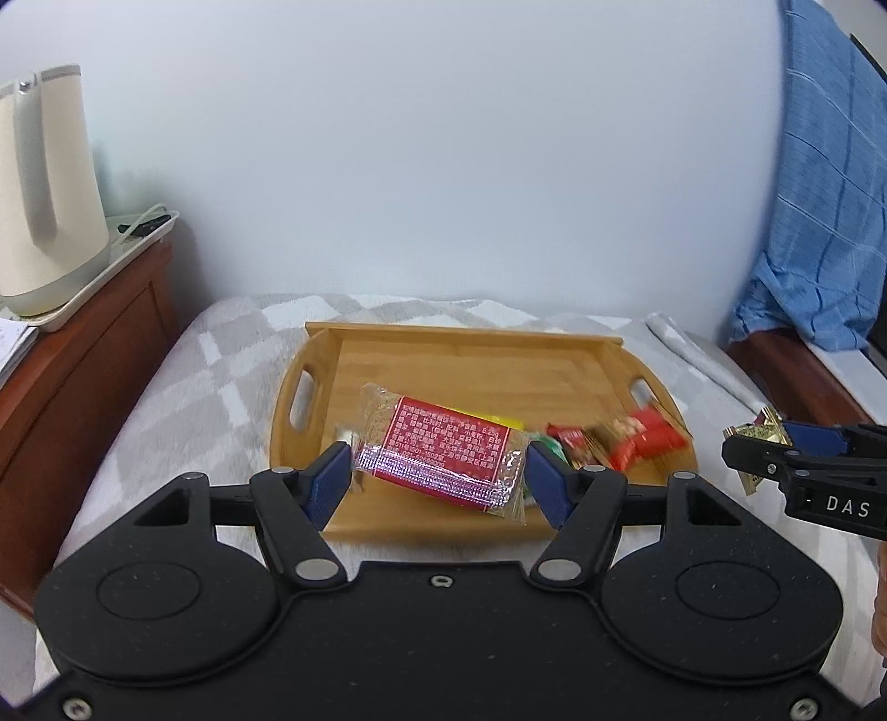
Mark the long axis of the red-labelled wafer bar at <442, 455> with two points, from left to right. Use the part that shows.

<350, 419> and <536, 486>

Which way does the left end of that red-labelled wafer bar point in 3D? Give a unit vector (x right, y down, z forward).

(-0.93, -0.30, 0.20)

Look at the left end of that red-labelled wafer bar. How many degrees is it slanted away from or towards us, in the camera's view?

8 degrees away

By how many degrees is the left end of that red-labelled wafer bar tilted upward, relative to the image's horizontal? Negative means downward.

20

